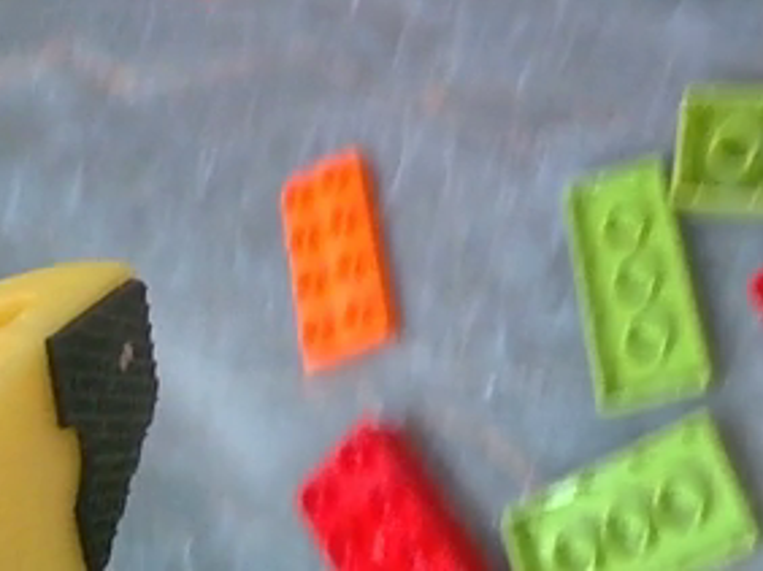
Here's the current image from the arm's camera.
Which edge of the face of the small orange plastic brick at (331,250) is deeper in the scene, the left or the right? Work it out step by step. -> Normal (right, down, forward): [-0.52, -0.18, -0.84]
Result: Left.
